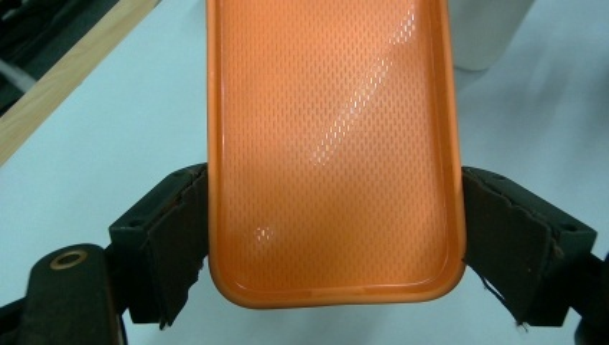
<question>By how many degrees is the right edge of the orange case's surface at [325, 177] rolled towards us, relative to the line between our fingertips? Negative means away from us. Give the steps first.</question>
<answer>Normal (right, down, forward): [0.01, -0.13, -0.99]
Line between the fingertips: [1.00, 0.00, 0.00]
Result: 0</answer>
